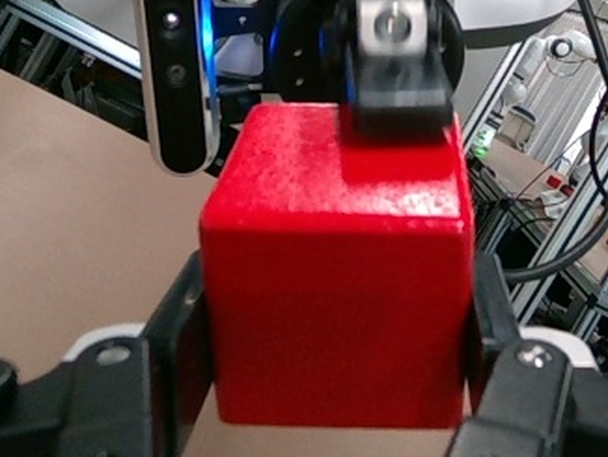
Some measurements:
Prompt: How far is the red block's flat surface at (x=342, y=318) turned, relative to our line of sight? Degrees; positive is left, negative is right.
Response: 6

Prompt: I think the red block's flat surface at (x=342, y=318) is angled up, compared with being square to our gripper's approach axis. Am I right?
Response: No.

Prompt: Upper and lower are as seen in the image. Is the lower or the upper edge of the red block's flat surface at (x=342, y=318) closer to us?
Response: The upper edge.

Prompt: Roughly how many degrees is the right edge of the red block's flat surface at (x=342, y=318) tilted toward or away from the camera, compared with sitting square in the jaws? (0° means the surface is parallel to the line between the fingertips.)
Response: 2 deg toward the camera.

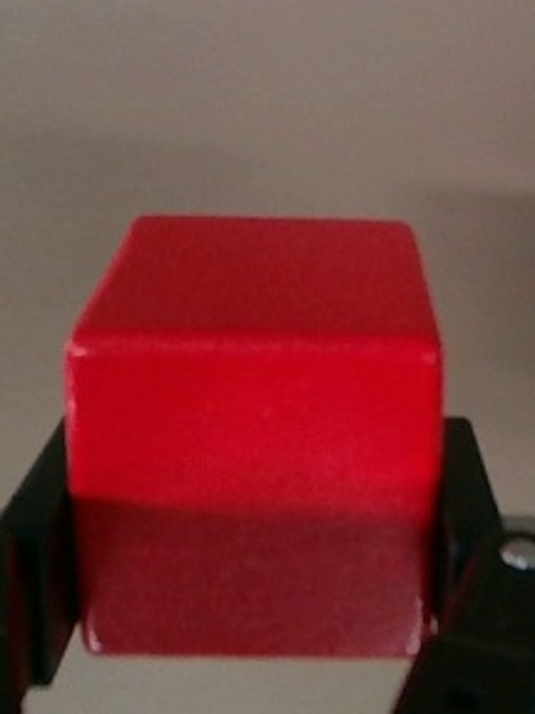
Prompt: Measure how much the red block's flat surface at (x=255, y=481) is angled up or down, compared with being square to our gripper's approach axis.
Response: 2 deg down.

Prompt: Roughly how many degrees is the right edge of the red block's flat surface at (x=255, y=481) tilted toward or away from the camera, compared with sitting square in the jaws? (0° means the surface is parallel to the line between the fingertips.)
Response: 0 deg.

